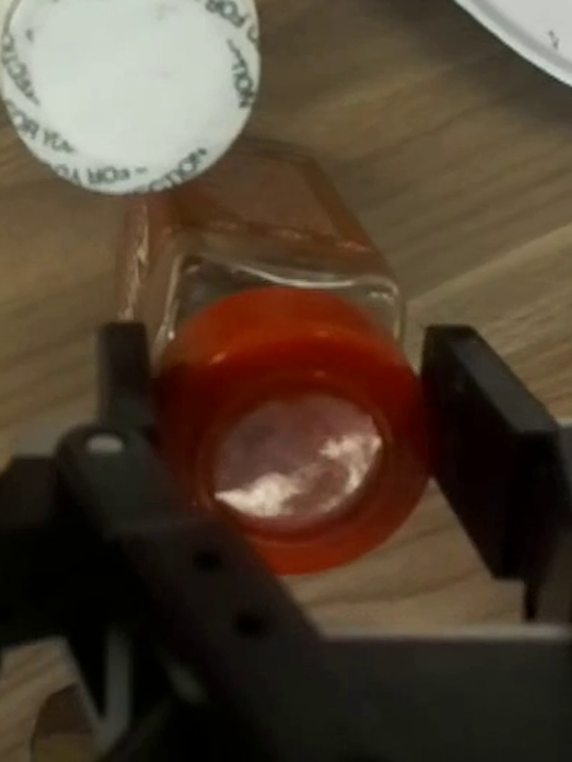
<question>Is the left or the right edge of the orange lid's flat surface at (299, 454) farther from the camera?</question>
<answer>Right</answer>
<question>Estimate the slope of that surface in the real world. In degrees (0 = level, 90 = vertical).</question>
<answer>8°</answer>
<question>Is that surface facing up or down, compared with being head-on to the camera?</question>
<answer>Down</answer>
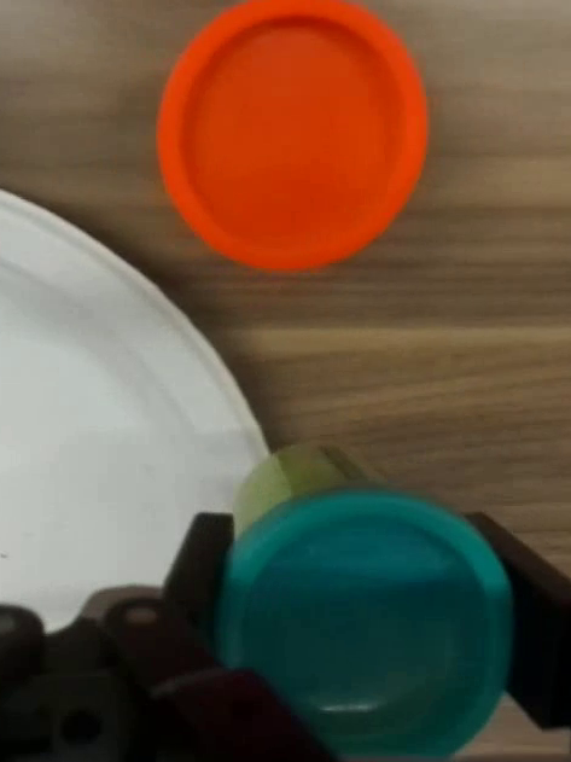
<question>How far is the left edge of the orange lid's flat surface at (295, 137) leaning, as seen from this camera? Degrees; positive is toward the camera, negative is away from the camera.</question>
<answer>3</answer>
